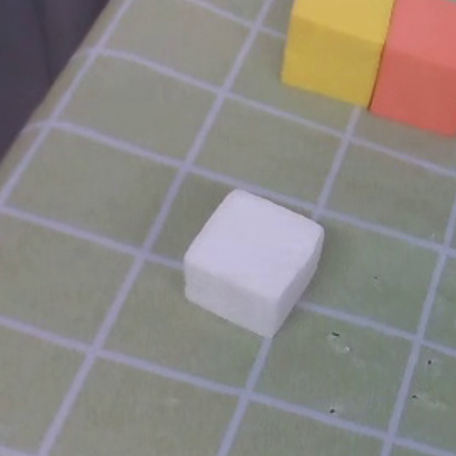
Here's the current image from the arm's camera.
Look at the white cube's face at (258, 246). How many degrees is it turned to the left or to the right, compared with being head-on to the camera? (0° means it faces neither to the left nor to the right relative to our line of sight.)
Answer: 0 degrees
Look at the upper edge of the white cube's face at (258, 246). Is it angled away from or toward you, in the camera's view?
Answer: Away
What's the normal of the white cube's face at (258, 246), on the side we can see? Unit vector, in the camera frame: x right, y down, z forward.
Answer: (-0.03, -0.56, -0.83)
